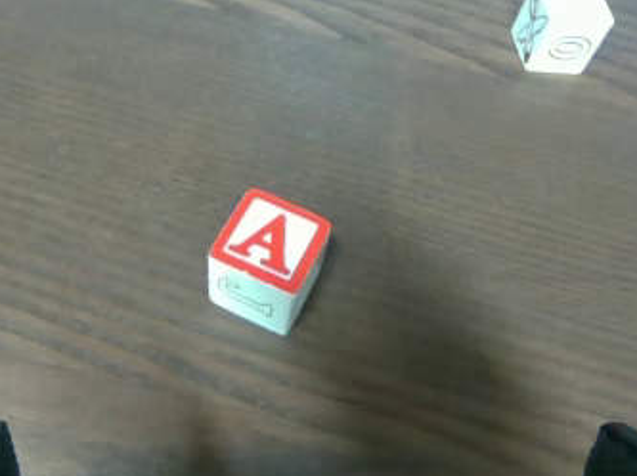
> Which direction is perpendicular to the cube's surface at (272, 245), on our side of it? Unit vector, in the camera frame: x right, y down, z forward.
(0.13, -0.52, -0.84)
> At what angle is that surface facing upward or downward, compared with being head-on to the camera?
31 degrees up
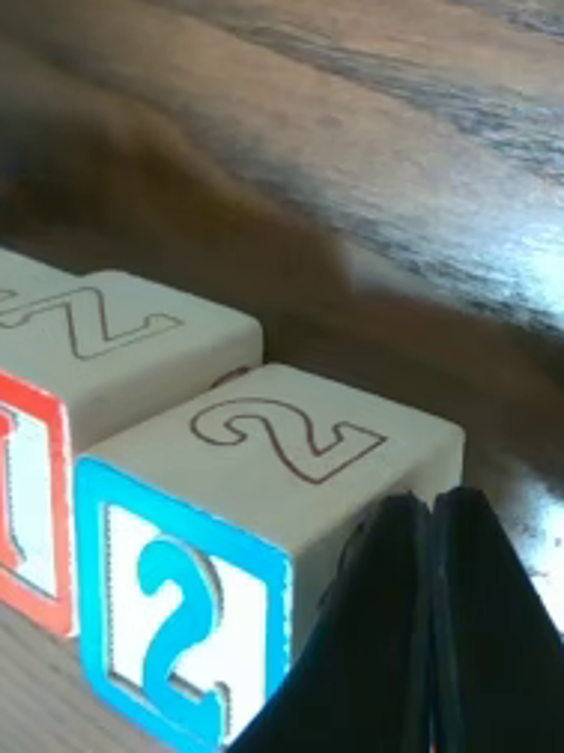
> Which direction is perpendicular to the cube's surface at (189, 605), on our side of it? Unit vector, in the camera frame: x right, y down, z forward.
(-0.64, 0.30, -0.71)
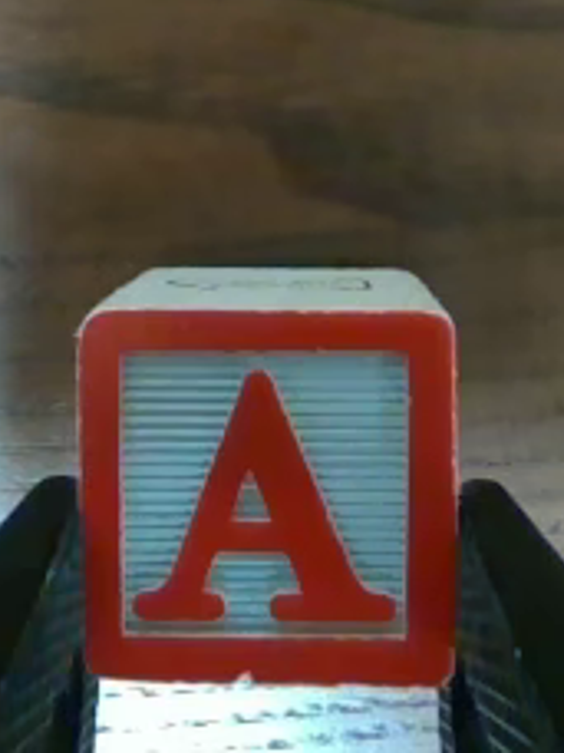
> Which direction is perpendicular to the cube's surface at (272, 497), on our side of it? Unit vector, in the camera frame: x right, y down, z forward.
(0.03, 0.19, -0.98)
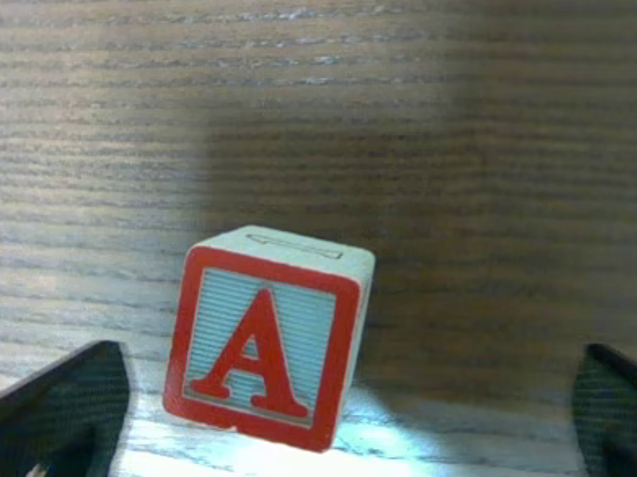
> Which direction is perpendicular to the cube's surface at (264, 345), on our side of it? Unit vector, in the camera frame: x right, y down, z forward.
(-0.15, 0.12, -0.98)
